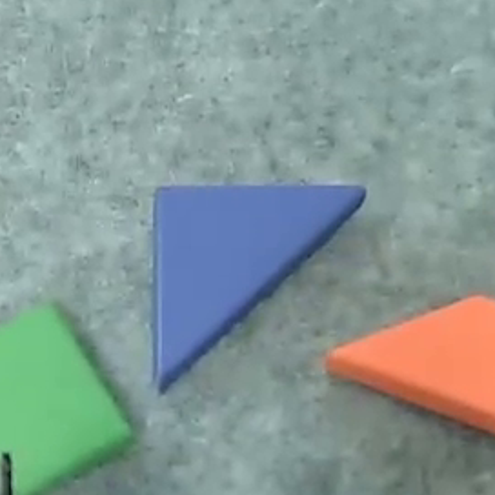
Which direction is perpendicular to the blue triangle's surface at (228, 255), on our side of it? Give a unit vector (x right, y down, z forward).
x=0.12, y=-0.53, z=-0.84
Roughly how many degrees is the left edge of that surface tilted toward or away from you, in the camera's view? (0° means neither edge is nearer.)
toward by 7°
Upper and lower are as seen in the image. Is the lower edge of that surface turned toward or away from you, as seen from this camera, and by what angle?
toward by 32°
